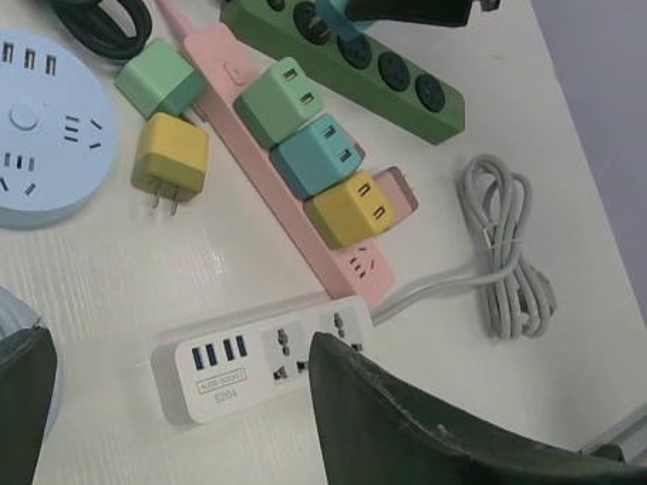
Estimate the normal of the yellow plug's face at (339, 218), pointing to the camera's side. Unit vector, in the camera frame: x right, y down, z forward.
[-0.54, 0.51, -0.67]
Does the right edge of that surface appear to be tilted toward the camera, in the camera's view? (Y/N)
Y
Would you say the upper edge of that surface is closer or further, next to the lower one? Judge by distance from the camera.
Closer.
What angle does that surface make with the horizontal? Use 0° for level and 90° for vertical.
89 deg.
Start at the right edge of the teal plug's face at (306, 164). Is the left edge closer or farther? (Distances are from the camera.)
Farther.
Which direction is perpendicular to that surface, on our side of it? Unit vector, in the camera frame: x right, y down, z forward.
[-0.50, 0.49, -0.71]
